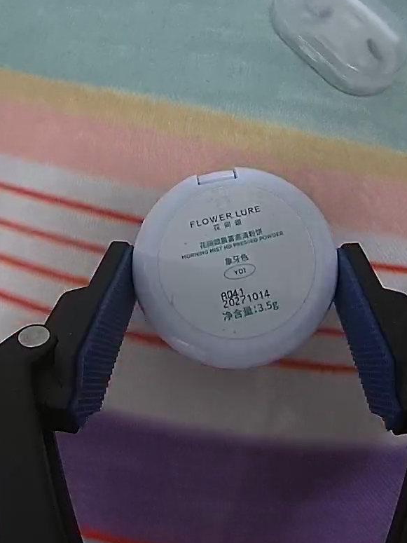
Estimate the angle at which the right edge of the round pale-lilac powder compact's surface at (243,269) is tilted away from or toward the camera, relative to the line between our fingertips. away from the camera by 2°
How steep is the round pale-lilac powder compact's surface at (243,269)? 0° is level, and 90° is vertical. 7°
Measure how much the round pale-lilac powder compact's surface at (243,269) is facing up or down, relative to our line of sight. up by 9°
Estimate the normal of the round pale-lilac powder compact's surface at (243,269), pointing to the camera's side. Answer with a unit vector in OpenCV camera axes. [-0.02, -0.15, -0.99]
